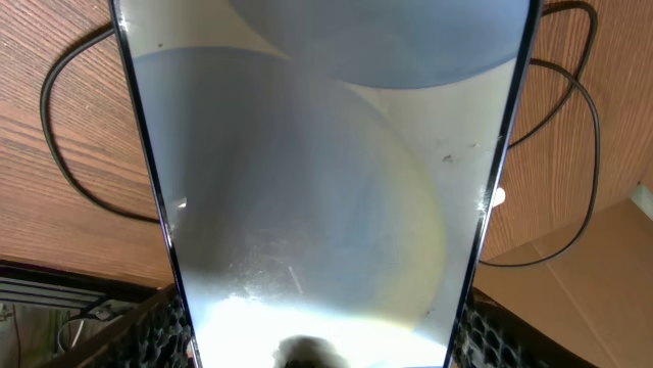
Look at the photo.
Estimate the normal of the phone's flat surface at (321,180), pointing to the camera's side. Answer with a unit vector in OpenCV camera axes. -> x=-0.06, y=0.40, z=-0.91
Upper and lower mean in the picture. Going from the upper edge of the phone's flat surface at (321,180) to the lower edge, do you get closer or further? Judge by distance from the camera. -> Further
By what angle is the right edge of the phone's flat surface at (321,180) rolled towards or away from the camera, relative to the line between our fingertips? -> Towards by 3 deg
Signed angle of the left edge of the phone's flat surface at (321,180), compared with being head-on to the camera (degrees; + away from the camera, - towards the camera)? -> 4
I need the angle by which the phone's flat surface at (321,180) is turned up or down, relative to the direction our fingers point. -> Up by 2 deg
